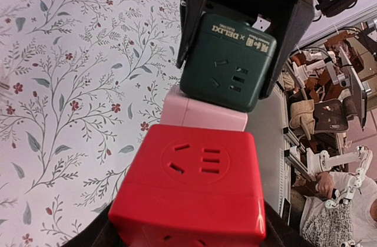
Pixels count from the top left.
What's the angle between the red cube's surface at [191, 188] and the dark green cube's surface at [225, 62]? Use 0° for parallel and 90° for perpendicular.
77 degrees

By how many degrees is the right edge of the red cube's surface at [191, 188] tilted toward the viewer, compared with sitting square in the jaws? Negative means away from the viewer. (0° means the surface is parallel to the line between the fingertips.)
0

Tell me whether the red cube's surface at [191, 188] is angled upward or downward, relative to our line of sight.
upward

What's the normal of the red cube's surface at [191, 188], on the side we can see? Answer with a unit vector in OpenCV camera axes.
(0.01, -0.81, -0.59)

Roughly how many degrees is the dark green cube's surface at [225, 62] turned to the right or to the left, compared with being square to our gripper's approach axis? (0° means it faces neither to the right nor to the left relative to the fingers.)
1 degree to the left

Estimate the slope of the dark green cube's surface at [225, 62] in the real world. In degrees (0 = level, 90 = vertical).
57 degrees

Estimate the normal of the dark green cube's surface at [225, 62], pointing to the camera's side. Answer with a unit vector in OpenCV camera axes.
(-0.02, 0.39, -0.92)

